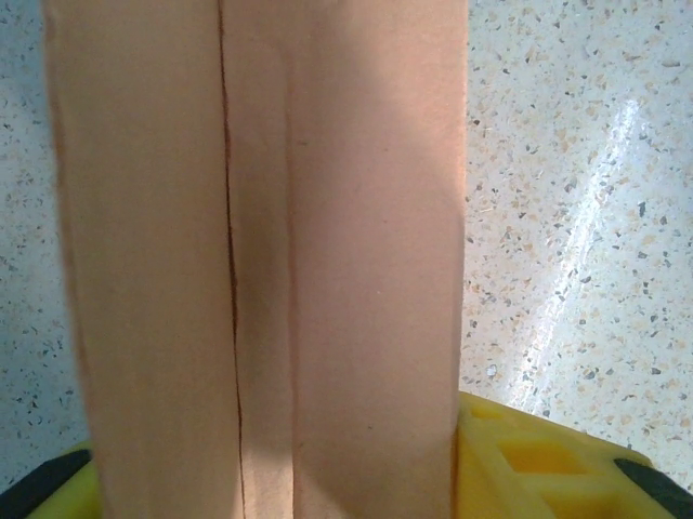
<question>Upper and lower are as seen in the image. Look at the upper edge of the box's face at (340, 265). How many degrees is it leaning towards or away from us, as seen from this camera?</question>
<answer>Towards us by 7°.</answer>
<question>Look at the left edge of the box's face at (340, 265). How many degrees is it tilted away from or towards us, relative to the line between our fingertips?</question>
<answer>0°.</answer>
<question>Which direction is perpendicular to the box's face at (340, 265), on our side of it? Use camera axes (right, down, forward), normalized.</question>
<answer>[-0.03, 0.11, -0.99]</answer>
